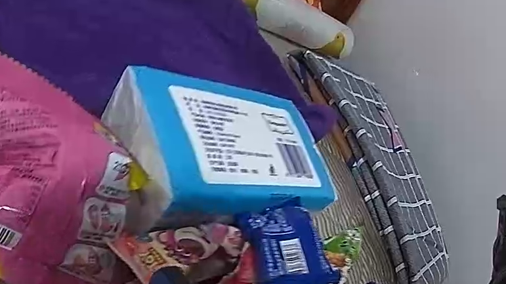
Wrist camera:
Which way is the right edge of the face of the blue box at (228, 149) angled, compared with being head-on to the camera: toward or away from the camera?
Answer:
Away.
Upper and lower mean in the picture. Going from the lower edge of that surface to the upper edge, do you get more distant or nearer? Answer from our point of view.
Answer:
More distant.
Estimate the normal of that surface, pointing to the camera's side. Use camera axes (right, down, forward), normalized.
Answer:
x=0.64, y=-0.57, z=-0.52
